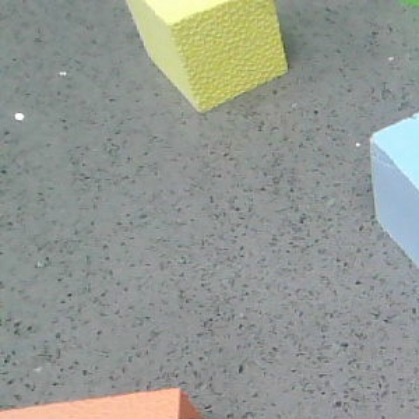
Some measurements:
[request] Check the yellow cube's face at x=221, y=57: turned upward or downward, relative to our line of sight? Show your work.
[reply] Normal (right, down, forward): (0.47, 0.61, -0.64)
Result: down
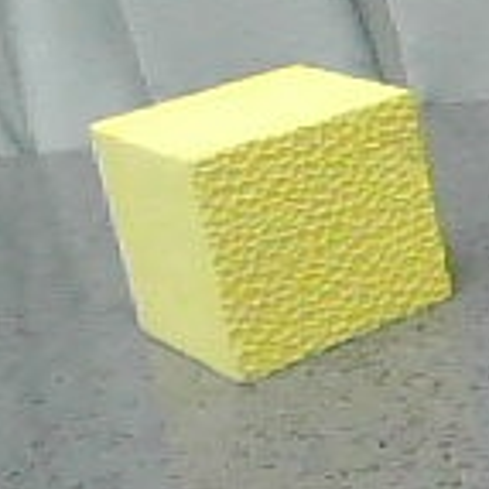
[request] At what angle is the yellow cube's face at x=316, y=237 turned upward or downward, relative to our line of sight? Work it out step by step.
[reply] Normal (right, down, forward): (0.42, 0.19, -0.89)
Result: 12 degrees down
